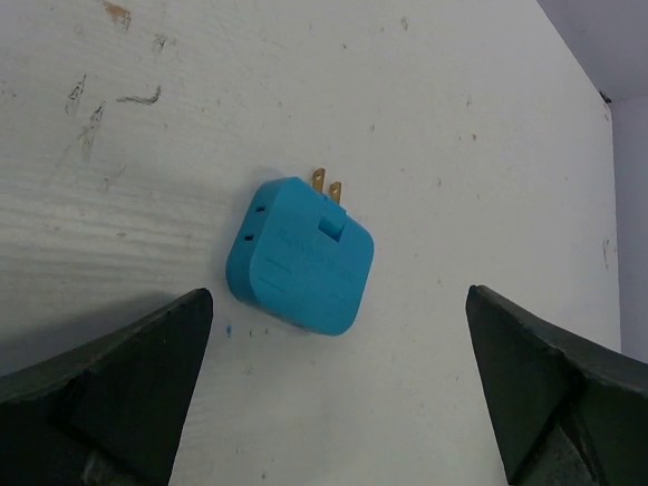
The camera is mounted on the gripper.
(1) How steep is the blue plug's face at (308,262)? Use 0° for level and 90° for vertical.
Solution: 0 deg
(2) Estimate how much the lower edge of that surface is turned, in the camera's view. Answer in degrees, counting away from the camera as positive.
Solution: 0
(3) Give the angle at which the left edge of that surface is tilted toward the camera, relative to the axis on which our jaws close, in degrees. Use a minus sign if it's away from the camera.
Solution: 48
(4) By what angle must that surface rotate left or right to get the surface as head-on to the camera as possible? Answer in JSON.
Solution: {"turn": "left", "degrees": 42}
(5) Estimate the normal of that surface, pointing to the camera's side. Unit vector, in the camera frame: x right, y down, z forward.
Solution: (0.70, -0.03, -0.72)
